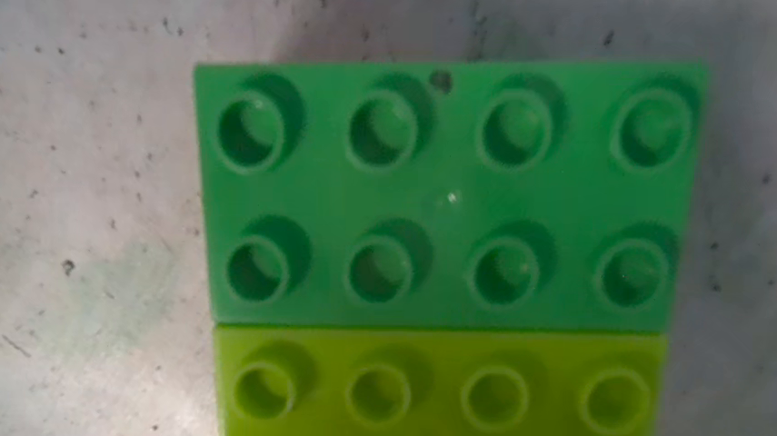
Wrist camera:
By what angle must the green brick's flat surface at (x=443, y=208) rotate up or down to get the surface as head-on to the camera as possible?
0 degrees
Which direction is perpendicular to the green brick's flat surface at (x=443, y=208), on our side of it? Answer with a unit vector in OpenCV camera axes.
(0.04, 0.02, -1.00)
